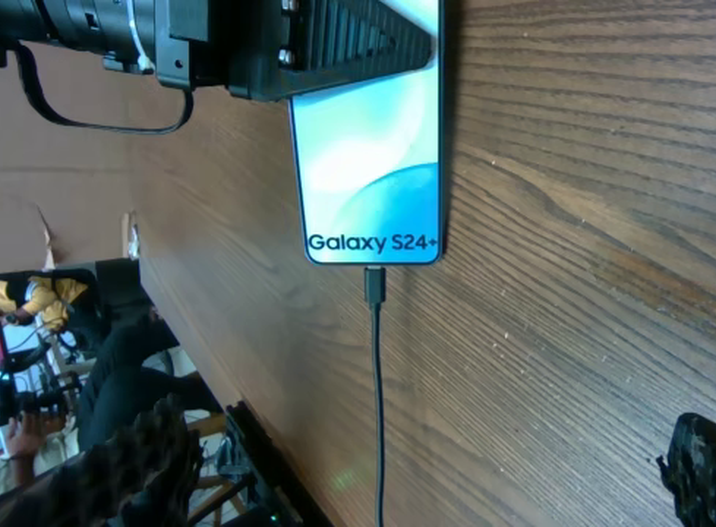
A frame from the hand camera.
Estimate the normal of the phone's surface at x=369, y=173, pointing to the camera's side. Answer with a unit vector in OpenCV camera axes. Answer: [-0.20, 0.38, -0.90]
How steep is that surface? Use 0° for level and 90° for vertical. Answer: 43°.
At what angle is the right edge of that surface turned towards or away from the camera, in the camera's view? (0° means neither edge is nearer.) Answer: 11° towards.
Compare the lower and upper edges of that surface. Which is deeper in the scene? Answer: Lower.
